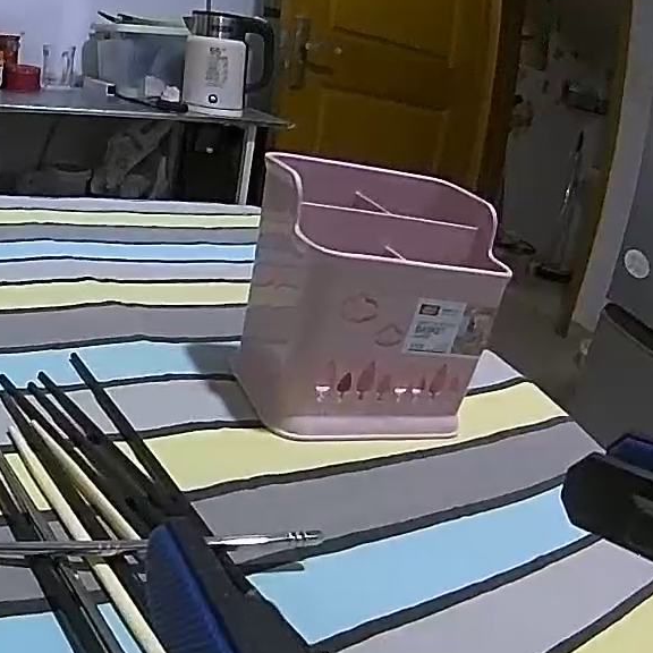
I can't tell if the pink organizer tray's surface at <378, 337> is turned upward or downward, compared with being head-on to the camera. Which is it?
downward
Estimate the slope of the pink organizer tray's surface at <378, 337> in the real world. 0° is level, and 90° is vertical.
89 deg
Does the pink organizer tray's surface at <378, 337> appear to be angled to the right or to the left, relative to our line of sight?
to the right
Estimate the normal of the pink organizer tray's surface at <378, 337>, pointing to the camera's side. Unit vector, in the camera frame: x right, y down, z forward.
(0.39, 0.46, -0.80)
